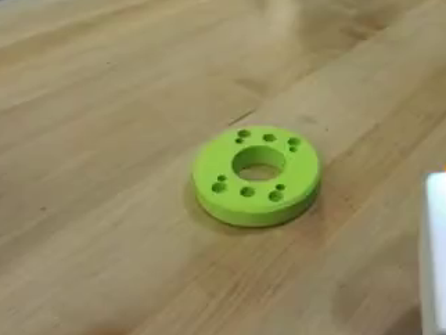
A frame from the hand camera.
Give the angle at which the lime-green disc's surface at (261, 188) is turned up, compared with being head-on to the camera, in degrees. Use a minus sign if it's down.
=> 44
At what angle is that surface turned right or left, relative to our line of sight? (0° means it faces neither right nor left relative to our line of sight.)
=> 2° left
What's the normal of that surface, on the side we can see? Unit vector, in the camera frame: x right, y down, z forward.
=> [-0.06, -0.72, -0.69]
